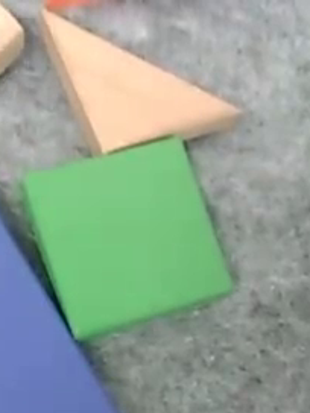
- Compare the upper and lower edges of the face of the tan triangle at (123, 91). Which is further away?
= upper
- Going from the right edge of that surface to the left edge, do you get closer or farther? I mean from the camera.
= closer
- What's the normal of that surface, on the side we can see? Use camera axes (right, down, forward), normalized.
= [0.21, -0.39, -0.90]
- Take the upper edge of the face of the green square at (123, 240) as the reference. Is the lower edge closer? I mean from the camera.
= yes
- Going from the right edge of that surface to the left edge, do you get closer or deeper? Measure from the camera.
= closer
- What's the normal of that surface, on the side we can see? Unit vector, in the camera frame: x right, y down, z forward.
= [0.20, -0.33, -0.92]
